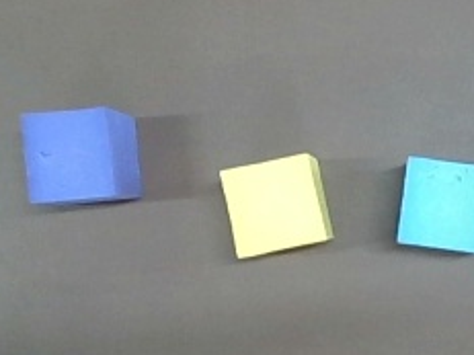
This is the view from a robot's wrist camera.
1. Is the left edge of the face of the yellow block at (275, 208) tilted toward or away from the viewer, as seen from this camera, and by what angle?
away from the viewer by 9°
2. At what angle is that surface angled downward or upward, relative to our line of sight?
upward by 2°
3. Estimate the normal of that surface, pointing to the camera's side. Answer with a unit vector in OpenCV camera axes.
x=-0.21, y=-0.06, z=-0.98
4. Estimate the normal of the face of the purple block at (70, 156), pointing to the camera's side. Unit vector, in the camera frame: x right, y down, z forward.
x=-0.20, y=-0.05, z=-0.98
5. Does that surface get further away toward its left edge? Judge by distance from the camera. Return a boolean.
true
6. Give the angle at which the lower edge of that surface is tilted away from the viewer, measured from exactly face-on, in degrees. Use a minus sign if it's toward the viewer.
-4
